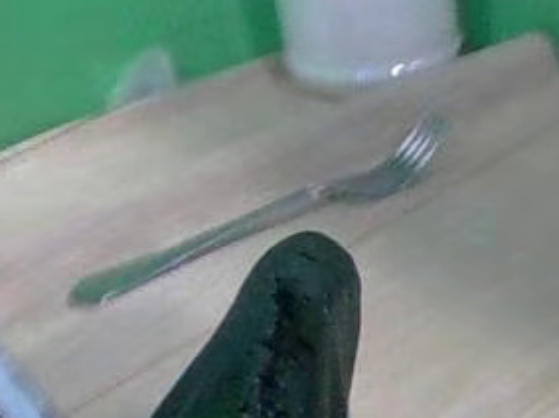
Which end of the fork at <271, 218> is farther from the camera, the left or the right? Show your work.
Ends: right <457, 146>; left <67, 296>
Axis, left to right (right, down, forward): x=0.91, y=-0.35, z=0.23
Result: the right end
